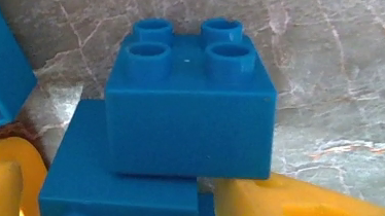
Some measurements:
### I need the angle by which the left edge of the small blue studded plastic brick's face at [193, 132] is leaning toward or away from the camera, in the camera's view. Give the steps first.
Normal (right, down, forward): (0.04, 0.52, -0.85)
Result: 3° toward

